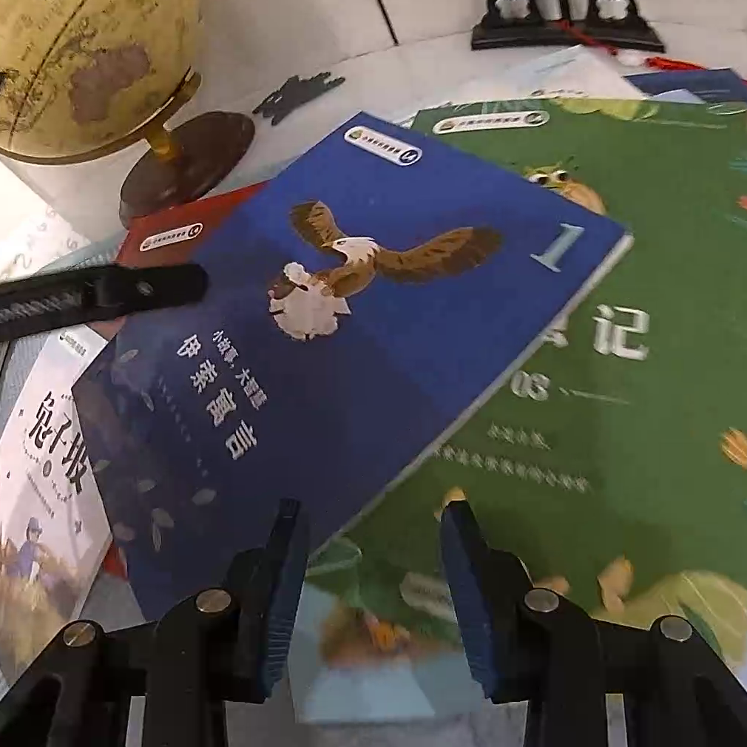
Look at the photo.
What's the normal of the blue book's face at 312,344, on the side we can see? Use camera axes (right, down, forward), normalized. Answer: (-0.38, -0.38, -0.84)
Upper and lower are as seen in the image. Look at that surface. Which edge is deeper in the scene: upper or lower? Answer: Upper
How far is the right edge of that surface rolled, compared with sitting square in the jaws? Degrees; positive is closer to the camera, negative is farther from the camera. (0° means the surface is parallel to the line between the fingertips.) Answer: 23
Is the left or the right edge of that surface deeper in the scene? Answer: Left
